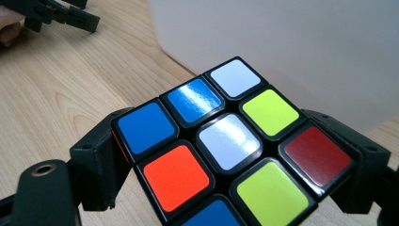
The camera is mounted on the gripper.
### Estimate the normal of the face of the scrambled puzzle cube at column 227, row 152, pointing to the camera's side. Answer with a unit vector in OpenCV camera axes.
[-0.02, -0.52, -0.85]

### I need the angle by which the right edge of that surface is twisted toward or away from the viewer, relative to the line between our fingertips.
Toward by 2 degrees

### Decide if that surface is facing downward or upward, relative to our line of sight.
Up

